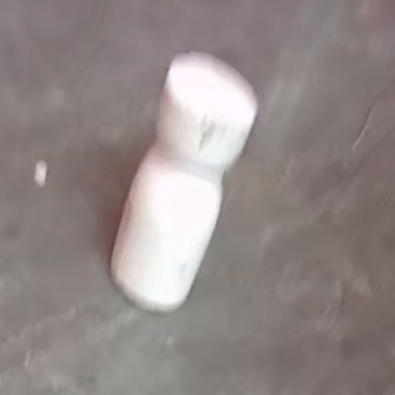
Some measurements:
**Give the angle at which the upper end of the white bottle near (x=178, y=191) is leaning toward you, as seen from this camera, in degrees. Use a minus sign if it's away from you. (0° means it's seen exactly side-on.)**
28

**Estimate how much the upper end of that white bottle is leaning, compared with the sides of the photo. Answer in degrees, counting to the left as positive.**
-17

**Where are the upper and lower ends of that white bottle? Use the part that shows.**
(x=219, y=60) and (x=141, y=306)

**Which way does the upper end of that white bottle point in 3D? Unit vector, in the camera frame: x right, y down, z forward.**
x=0.34, y=-0.82, z=-0.46

